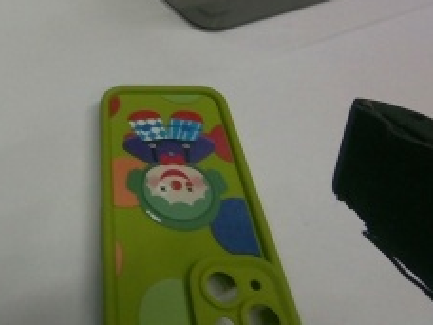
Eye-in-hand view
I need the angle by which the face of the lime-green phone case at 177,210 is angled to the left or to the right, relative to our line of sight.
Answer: 11° to the right.
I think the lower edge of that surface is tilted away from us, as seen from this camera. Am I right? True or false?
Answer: False.
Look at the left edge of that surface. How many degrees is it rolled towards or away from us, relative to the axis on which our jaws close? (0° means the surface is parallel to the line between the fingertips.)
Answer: 0°.
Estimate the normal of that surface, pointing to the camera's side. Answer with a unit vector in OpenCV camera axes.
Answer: (0.22, -0.63, -0.75)
